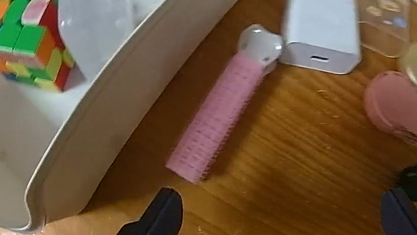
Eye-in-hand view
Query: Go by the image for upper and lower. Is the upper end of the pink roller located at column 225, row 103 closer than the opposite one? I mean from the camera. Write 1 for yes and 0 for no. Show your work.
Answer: Ends: upper column 272, row 31; lower column 181, row 177
Axis, lower to upper (right, down, forward): (0.52, -0.82, 0.22)
Result: 0
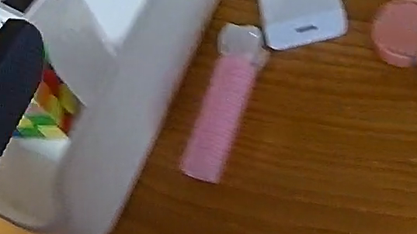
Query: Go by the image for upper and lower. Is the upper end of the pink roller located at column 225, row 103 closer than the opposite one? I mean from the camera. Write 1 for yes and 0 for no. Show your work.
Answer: Ends: upper column 252, row 26; lower column 197, row 179
Axis, lower to upper (right, down, forward): (0.33, -0.90, 0.29)
Result: 0
